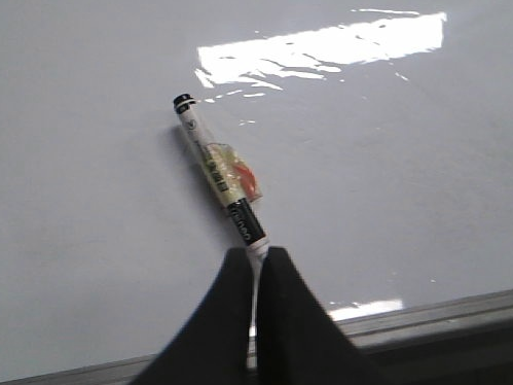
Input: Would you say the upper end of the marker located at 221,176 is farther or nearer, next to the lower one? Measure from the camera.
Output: Farther
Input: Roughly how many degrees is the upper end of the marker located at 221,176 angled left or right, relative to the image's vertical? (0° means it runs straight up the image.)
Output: 28 degrees left
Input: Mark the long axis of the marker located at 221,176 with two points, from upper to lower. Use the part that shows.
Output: 177,96 and 265,257
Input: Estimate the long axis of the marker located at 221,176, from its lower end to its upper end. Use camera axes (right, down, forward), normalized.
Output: [-0.49, -0.87, 0.09]
